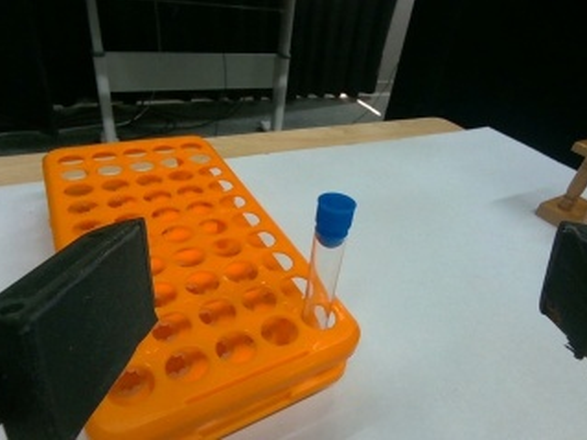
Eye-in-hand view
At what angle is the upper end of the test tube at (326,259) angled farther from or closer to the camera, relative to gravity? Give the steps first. Ends: upper (336,193); lower (314,327)
Axis, lower to upper (right, down, forward): x=0.08, y=-0.81, z=-0.58
Up: x=0.12, y=-0.81, z=-0.57
Result: 1 deg closer to the camera
